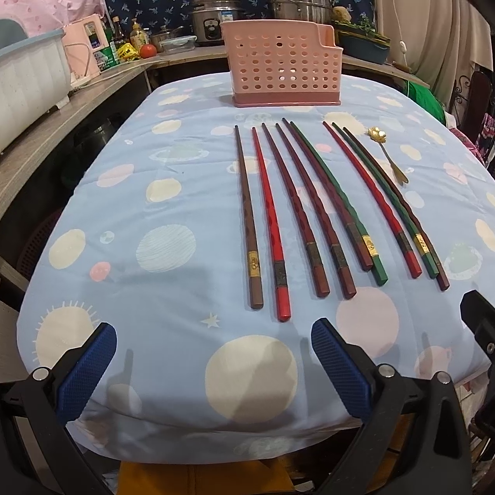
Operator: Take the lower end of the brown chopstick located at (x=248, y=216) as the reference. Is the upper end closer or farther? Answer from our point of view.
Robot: Farther
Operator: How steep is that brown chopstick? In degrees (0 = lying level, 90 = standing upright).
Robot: 1 deg
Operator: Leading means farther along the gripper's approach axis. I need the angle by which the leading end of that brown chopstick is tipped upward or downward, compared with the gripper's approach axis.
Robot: 39 deg upward
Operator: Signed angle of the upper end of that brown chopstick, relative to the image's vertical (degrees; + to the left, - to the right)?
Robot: 6
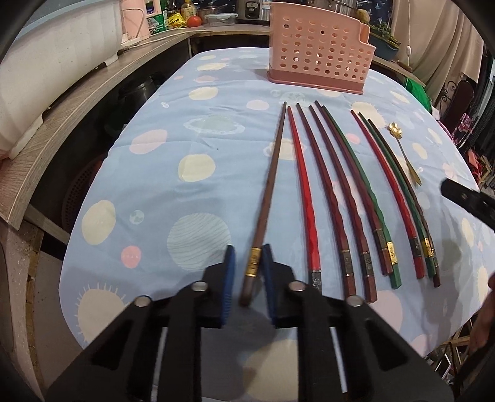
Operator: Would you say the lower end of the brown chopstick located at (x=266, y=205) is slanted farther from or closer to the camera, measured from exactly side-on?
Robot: Closer to the camera
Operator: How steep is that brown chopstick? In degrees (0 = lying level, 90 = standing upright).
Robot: 0 deg
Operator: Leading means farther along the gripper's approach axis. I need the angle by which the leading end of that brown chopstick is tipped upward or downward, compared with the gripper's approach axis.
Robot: 43 deg upward
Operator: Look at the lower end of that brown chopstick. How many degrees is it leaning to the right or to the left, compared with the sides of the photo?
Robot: 11 deg to the left
